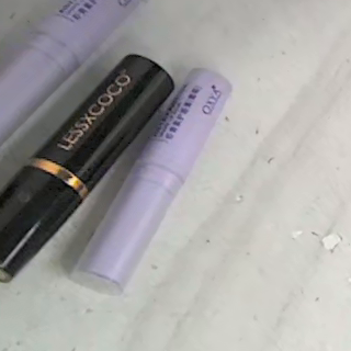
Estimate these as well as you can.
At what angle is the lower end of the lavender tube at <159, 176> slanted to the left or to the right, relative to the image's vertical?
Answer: Left by 30 deg
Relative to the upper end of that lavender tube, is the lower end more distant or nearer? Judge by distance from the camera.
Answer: Nearer
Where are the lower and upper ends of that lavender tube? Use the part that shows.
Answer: <93, 288> and <218, 74>
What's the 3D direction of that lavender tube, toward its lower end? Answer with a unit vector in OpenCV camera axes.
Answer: x=-0.43, y=0.84, z=-0.32
